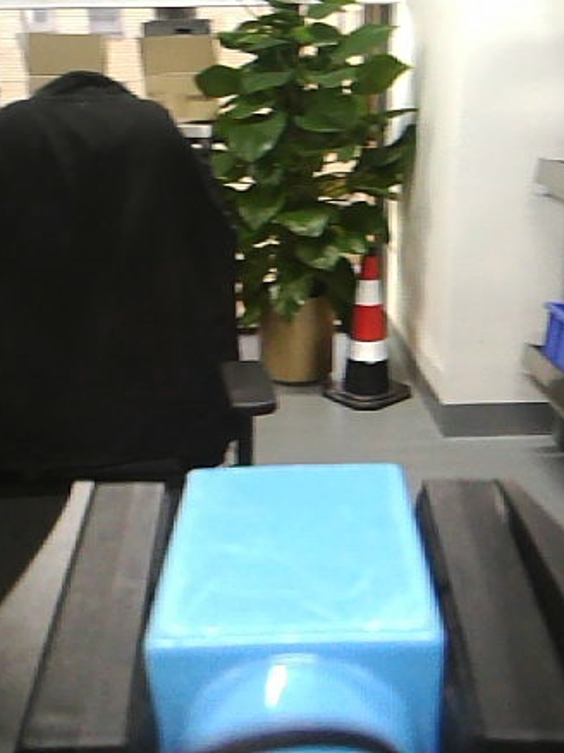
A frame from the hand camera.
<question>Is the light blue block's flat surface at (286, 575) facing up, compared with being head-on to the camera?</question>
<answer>yes</answer>
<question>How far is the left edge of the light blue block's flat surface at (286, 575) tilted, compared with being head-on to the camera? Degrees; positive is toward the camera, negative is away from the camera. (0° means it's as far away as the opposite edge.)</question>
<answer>0</answer>
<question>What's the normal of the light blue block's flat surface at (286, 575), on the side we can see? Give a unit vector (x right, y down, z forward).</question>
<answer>[0.00, -0.90, -0.43]</answer>
